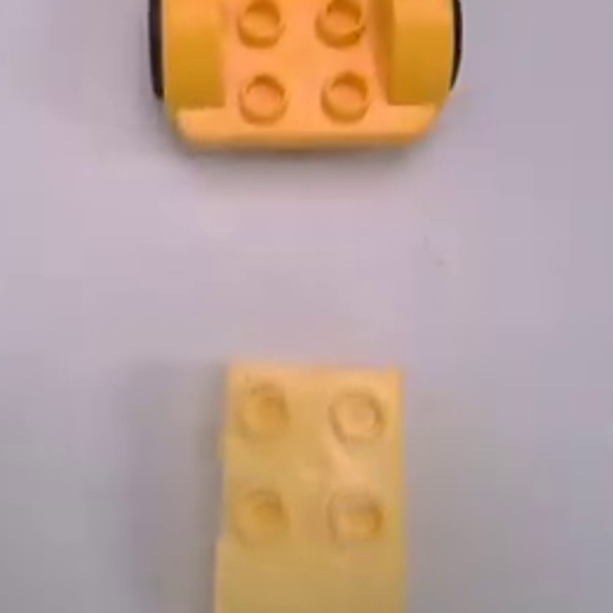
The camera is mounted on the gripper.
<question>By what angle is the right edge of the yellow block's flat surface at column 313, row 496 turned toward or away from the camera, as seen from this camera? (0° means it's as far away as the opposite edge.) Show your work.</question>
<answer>Normal (right, down, forward): [0.06, -0.07, -1.00]
Result: away by 4 degrees</answer>
